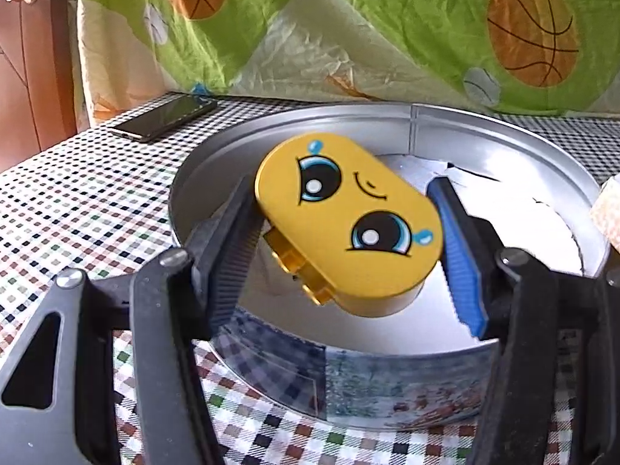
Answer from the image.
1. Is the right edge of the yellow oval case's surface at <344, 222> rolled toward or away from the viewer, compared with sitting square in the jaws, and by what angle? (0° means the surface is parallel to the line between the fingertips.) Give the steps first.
Normal (right, down, forward): x=-0.11, y=-0.37, z=-0.92
Line between the fingertips: x=1.00, y=0.02, z=-0.07
Result: Toward by 3 degrees
